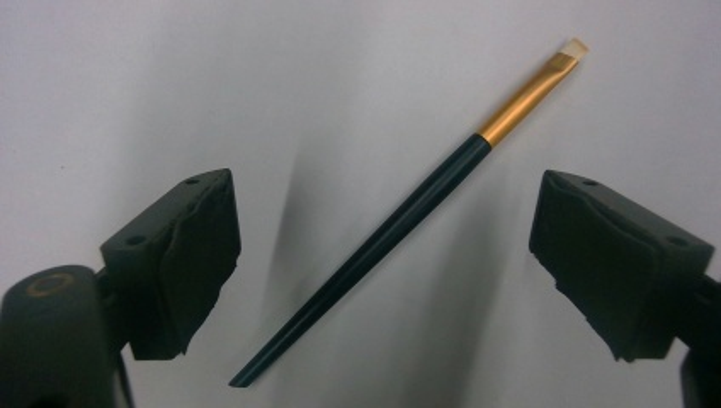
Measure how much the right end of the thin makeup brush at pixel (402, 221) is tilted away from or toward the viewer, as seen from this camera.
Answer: 5° toward the viewer.
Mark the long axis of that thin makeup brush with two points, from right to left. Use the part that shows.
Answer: (581, 42) and (233, 388)
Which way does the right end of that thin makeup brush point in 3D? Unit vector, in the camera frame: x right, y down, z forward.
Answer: [0.70, -0.71, -0.10]
